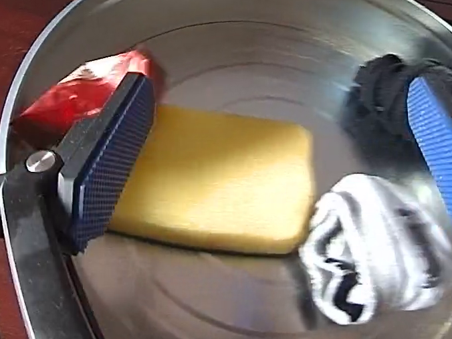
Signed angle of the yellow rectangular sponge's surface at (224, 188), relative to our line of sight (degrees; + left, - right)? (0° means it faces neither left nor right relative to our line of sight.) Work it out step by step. Normal (right, down, forward): (0.15, -0.40, -0.90)
Result: -9
